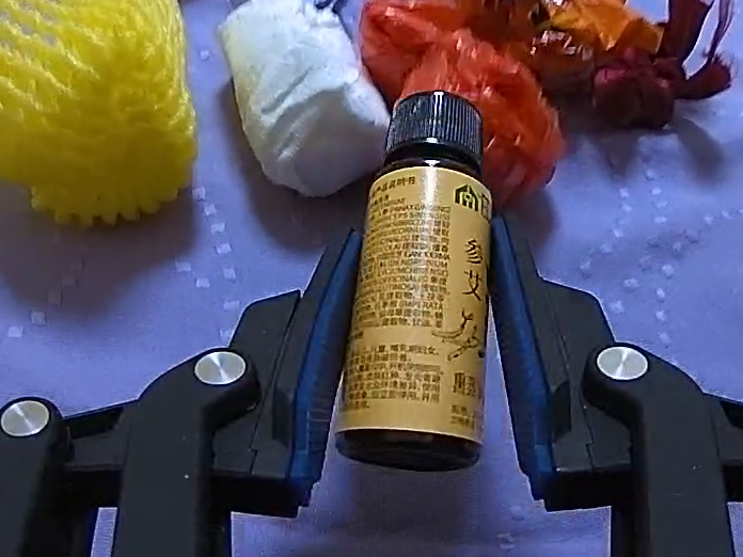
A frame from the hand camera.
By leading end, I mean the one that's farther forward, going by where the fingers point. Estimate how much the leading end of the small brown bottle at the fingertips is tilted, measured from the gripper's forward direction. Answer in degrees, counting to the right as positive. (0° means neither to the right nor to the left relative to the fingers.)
7
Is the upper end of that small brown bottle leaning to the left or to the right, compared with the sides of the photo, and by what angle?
6 deg right
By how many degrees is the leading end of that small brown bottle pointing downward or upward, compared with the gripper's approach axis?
31 deg up
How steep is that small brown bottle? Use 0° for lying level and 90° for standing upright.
3 deg
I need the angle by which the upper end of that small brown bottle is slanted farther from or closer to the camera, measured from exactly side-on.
29 deg farther
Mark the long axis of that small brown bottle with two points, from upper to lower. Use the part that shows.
x=446, y=92 and x=404, y=469
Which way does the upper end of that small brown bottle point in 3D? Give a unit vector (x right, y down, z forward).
(0.15, -0.88, 0.44)
